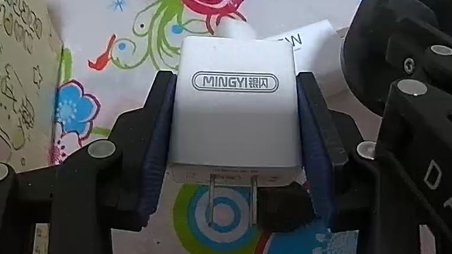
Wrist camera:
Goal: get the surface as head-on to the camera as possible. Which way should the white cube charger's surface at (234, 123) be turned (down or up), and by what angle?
Turn it 17 degrees down

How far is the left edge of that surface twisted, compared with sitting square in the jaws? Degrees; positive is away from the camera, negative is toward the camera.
-2

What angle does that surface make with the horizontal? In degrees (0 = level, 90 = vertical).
9 degrees

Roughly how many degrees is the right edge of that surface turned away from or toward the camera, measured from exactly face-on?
3 degrees away

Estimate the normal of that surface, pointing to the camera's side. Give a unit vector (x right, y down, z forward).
(0.03, -0.28, -0.96)

